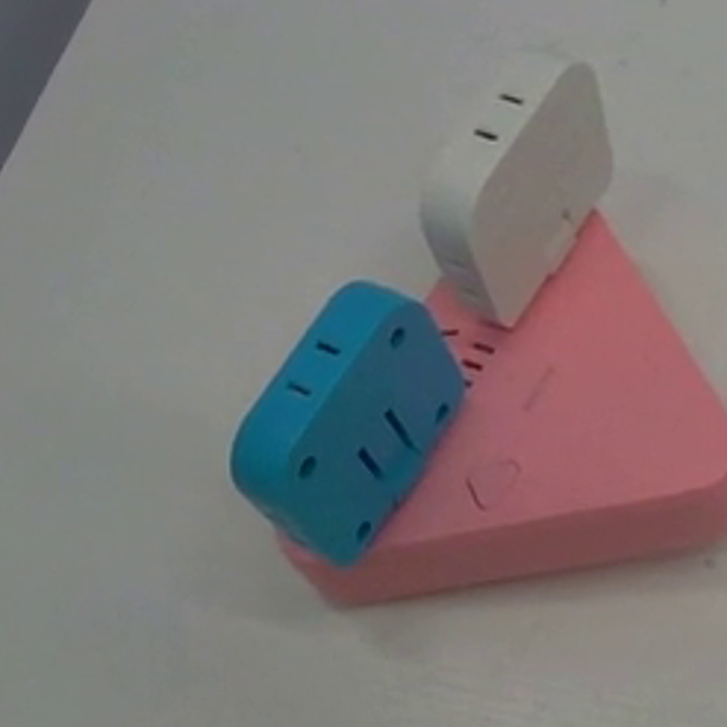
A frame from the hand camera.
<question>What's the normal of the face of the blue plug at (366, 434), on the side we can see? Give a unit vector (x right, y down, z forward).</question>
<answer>(0.75, 0.31, -0.58)</answer>
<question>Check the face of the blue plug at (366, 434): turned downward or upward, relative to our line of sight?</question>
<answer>downward</answer>
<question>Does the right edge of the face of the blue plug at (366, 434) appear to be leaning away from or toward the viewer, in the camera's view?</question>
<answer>away from the viewer</answer>
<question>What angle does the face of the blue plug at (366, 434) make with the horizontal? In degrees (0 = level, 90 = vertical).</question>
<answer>82 degrees</answer>
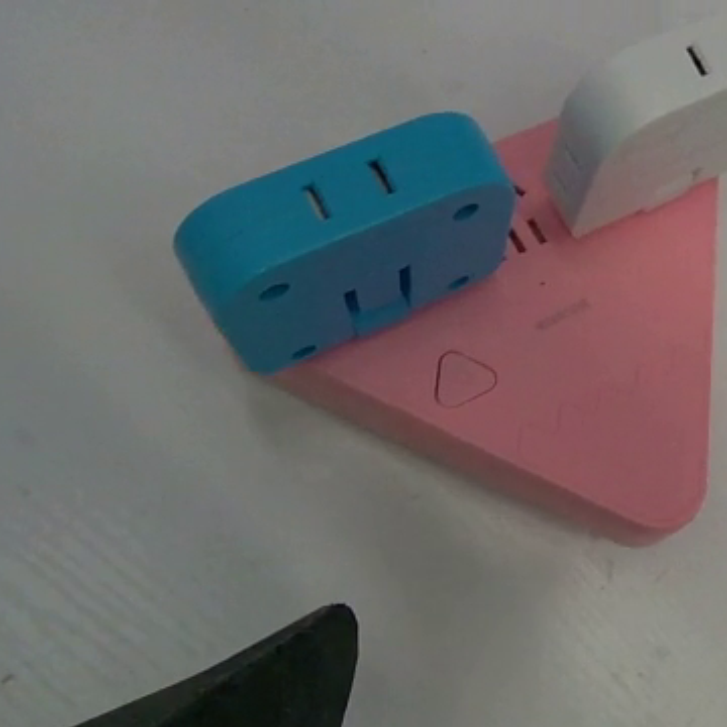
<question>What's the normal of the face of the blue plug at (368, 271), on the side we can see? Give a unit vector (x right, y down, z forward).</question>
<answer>(0.44, 0.85, -0.31)</answer>
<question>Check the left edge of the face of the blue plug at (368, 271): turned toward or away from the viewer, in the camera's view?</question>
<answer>toward the viewer</answer>
